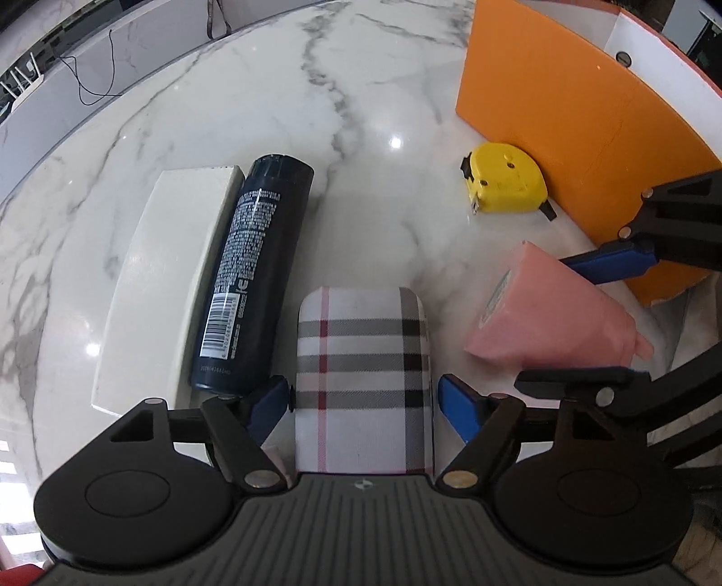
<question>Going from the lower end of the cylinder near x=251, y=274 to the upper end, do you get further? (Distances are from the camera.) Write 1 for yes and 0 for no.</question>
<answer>1</answer>
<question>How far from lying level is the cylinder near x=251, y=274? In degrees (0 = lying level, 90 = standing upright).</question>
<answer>1°</answer>
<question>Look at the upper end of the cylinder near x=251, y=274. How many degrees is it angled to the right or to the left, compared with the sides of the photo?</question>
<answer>14° to the right</answer>
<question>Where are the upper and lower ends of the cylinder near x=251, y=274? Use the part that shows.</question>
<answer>x=286, y=155 and x=227, y=396</answer>
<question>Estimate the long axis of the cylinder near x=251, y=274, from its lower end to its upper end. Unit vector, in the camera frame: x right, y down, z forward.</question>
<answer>x=0.10, y=-0.93, z=0.37</answer>
